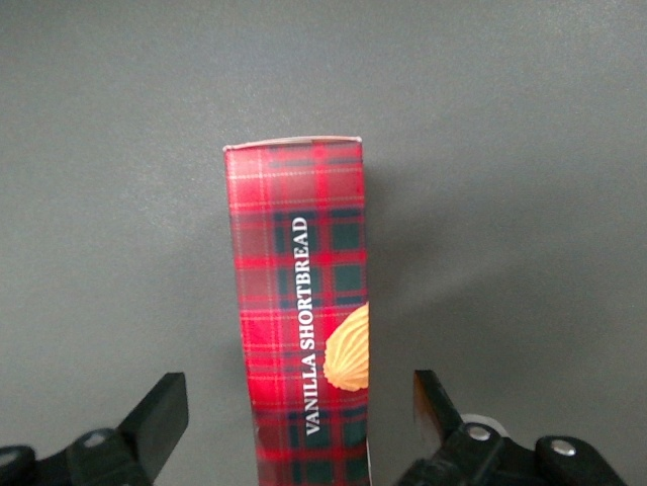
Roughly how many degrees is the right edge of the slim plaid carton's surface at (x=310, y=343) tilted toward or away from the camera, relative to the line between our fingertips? away by 2°
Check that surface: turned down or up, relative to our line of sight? down
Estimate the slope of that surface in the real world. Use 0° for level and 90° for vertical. 3°
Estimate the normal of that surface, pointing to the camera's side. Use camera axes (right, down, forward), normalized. x=0.04, y=0.09, z=-1.00
